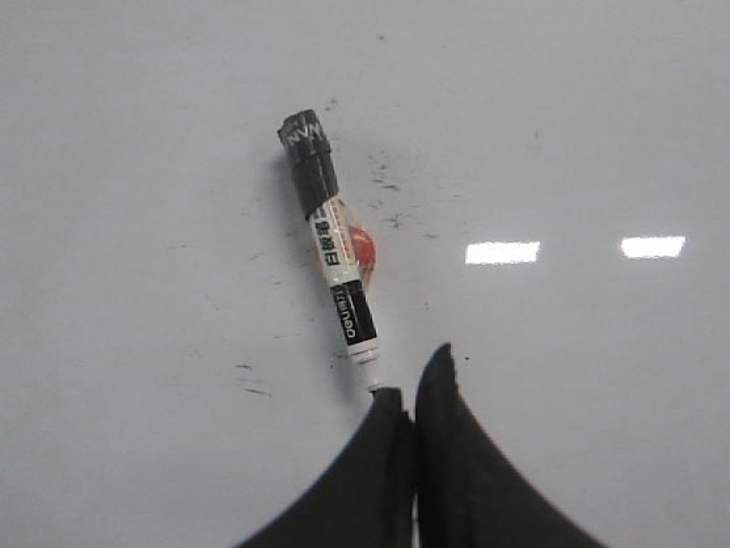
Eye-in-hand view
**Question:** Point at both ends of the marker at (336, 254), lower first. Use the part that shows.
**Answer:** (375, 390) and (295, 112)

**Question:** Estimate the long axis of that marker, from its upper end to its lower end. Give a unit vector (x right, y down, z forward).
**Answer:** x=0.27, y=0.96, z=-0.06

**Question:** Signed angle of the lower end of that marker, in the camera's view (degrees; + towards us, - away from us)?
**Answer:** 6

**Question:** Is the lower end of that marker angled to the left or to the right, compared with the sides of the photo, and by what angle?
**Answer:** 16° right

